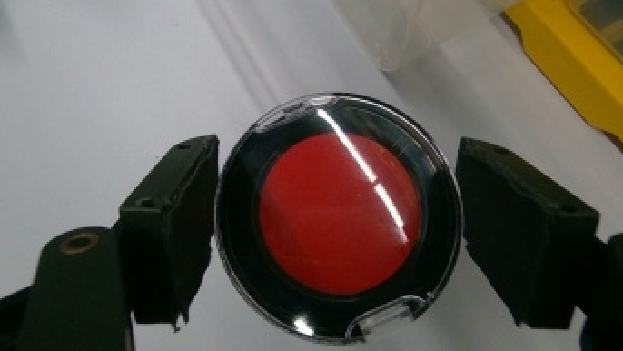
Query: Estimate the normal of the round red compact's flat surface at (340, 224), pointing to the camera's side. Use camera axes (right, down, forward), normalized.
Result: [0.02, -0.16, -0.99]
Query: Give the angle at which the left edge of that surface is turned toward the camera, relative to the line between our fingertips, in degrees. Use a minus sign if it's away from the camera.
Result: -1
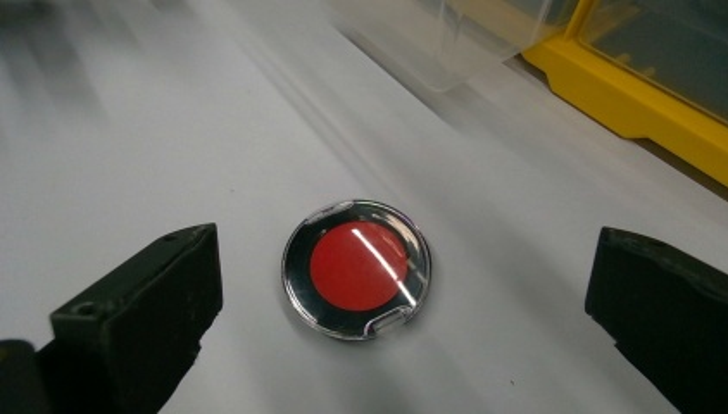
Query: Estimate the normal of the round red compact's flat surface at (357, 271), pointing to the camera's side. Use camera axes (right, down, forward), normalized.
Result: [-0.01, -0.51, -0.86]
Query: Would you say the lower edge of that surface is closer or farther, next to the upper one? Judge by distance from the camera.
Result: Closer.
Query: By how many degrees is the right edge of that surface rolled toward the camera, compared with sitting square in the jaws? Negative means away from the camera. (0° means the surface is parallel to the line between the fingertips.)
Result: 1
